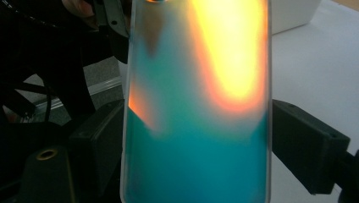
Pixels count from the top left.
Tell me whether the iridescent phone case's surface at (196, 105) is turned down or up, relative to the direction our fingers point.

Up

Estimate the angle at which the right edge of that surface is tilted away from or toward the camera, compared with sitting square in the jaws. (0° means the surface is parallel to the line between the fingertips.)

0°

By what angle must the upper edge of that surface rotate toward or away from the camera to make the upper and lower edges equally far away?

Turn it 4° toward the camera

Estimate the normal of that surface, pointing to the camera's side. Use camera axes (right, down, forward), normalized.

[0.00, -0.09, -1.00]

